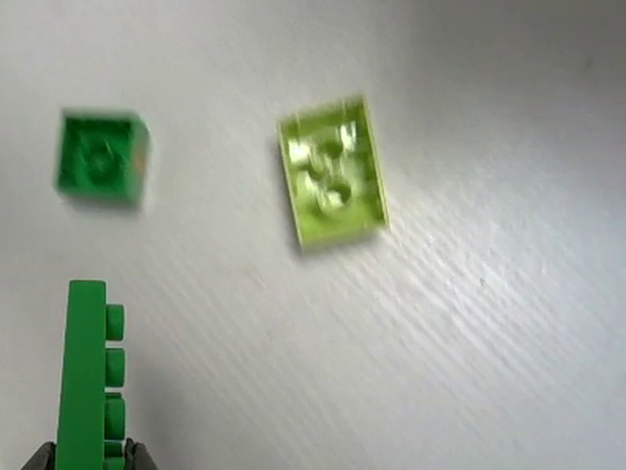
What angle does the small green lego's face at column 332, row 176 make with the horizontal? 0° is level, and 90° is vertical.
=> 6°
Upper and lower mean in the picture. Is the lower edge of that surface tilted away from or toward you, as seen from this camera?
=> toward me
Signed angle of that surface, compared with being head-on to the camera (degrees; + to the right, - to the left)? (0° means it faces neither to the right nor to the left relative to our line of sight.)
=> -5
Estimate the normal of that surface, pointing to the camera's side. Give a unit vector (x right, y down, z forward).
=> x=-0.11, y=-0.10, z=-0.99
